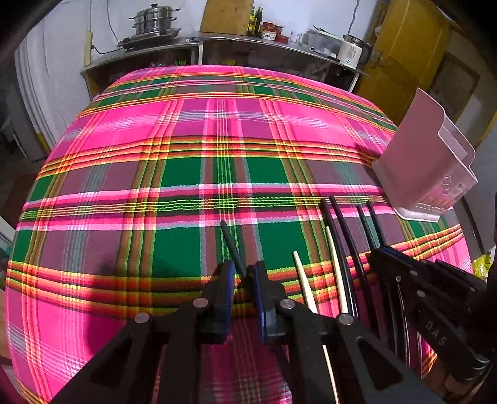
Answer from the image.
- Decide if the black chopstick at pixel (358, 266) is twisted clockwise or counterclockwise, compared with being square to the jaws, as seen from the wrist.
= CCW.
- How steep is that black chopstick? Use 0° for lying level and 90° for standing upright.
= 1 degree.
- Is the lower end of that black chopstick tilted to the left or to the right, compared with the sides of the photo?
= Right.
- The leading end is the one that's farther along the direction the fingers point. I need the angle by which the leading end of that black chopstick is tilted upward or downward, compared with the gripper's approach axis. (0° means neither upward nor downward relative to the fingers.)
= 47 degrees up.
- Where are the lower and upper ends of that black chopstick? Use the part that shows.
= (377, 338) and (330, 196)
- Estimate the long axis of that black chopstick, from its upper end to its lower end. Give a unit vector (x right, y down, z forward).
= x=0.21, y=0.83, z=-0.52
